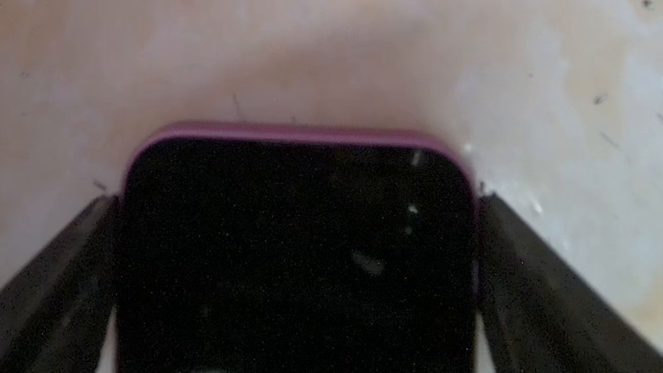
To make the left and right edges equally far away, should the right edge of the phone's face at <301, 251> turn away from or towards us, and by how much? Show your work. Normal (right, down, forward): x=0.06, y=0.38, z=-0.92
Result: 0 degrees
